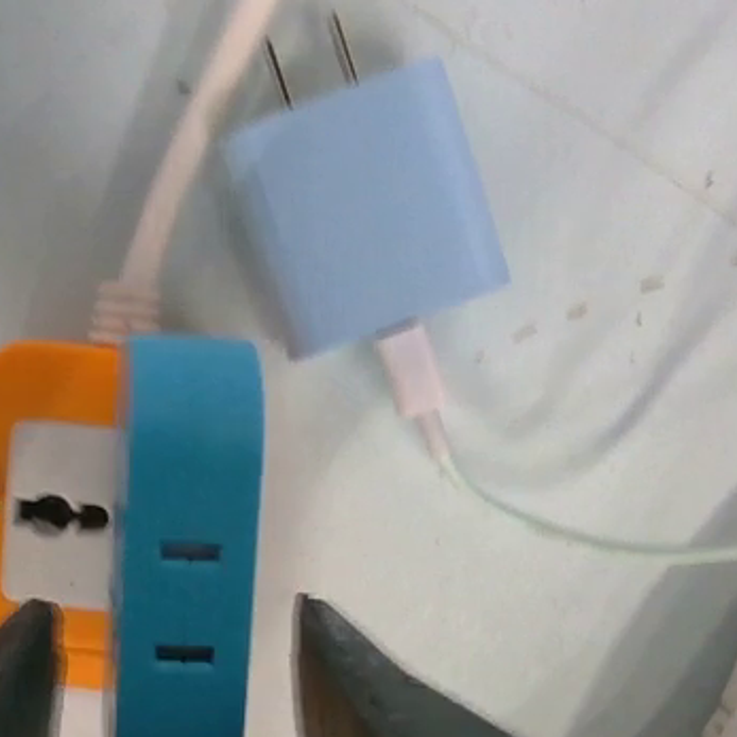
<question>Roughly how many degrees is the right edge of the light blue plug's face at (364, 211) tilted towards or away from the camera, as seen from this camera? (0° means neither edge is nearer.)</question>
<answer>6° away</answer>
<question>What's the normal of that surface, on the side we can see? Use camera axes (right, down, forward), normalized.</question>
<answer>[0.10, 0.00, -0.99]</answer>
